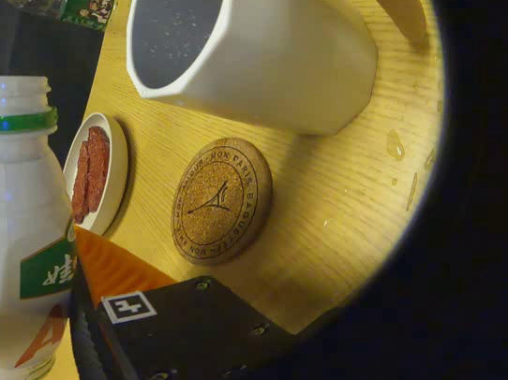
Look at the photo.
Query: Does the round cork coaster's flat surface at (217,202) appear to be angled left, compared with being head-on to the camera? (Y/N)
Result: Y
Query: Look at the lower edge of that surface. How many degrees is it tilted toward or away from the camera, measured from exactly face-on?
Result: Toward by 7°.
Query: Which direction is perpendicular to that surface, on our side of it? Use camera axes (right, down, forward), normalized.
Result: x=-0.72, y=-0.07, z=-0.69
